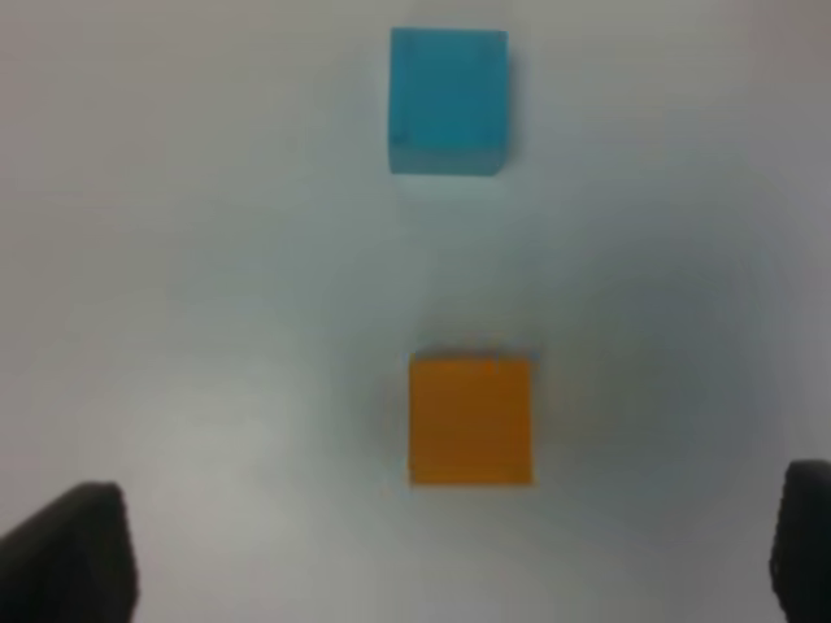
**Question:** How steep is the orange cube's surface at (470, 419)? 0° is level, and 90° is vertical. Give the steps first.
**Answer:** Normal (right, down, forward): x=0.04, y=-0.21, z=-0.98
Up: x=0.04, y=-0.10, z=-0.99
Result: 6 degrees

